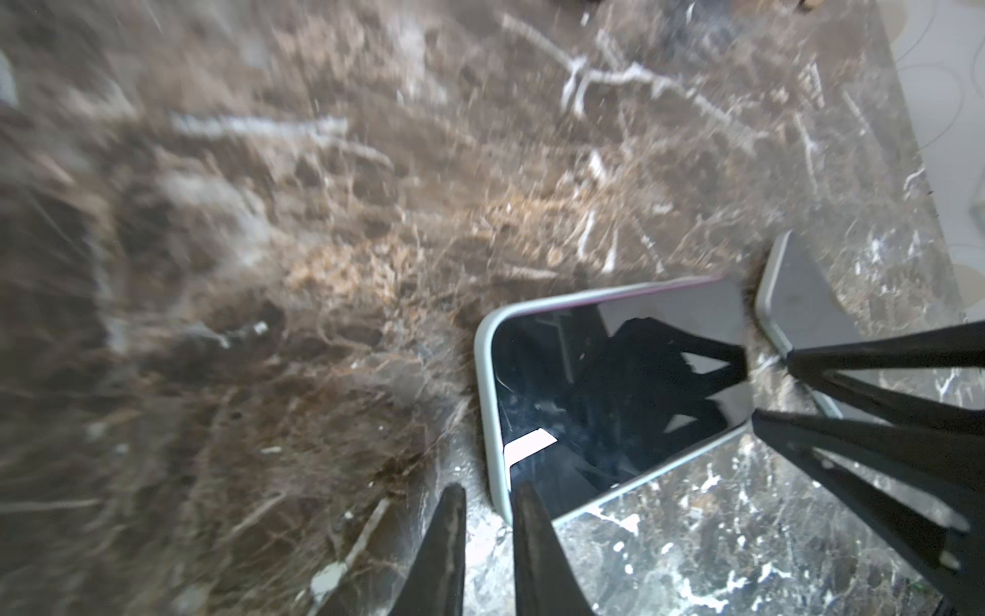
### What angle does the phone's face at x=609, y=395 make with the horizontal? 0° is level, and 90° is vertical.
3°

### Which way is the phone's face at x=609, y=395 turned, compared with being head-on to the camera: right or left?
Right

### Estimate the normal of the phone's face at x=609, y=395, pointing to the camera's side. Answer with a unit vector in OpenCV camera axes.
[0.46, -0.10, -0.88]

